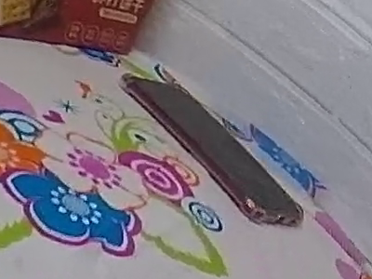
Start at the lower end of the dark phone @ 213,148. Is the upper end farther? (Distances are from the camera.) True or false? true
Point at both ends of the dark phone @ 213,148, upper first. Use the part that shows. 128,68 and 292,233
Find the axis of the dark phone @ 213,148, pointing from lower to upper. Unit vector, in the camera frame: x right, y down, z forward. x=-0.62, y=-0.59, z=0.51
